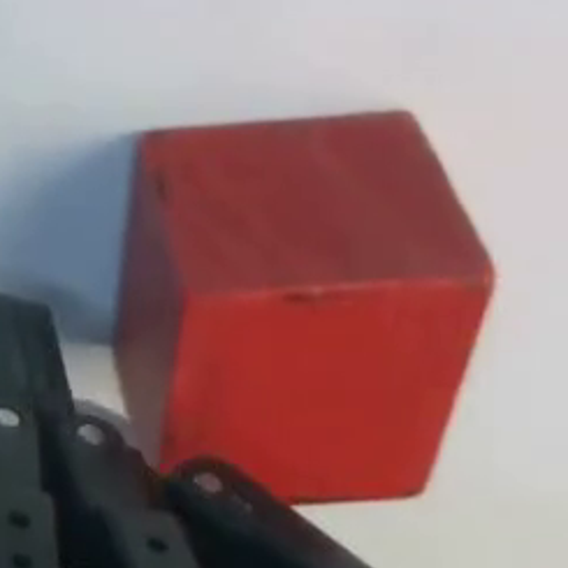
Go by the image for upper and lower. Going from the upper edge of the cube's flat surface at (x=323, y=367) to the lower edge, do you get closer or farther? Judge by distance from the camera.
farther

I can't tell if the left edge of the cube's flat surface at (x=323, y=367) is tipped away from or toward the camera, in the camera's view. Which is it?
toward

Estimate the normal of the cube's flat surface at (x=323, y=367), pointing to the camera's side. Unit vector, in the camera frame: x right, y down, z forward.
(0.24, 0.56, -0.79)

